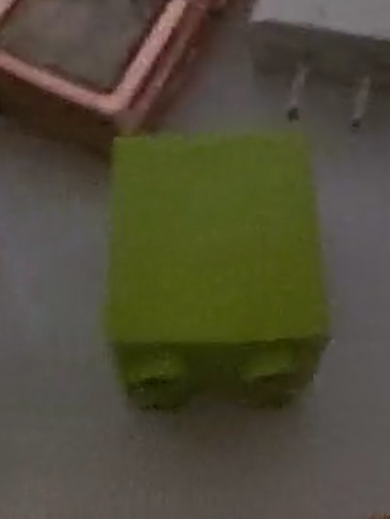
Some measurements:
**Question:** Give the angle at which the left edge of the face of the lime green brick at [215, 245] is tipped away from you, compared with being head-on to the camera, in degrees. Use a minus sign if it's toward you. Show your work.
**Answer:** Normal (right, down, forward): (-0.03, -0.39, -0.92)
Result: 1

